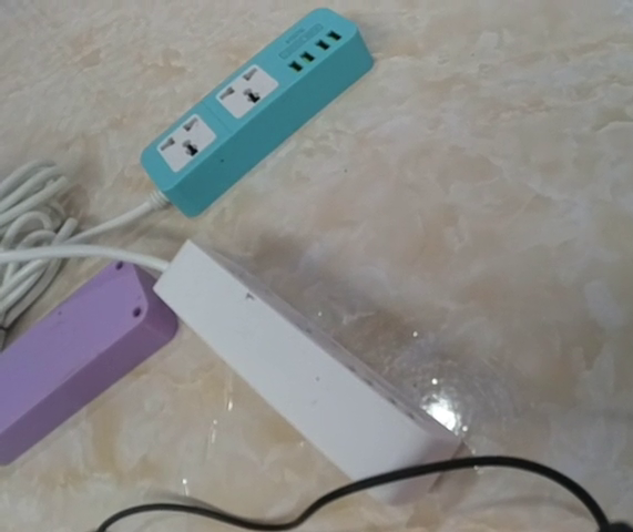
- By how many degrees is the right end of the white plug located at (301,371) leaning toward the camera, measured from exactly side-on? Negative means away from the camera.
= 31
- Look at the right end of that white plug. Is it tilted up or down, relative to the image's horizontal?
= Down
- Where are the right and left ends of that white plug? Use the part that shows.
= (436,478) and (170,262)
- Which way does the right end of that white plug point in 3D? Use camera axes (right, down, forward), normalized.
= [0.70, 0.47, -0.55]
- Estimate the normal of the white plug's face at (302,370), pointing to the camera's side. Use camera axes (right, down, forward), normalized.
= [-0.42, -0.36, -0.83]
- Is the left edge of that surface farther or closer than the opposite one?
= Farther
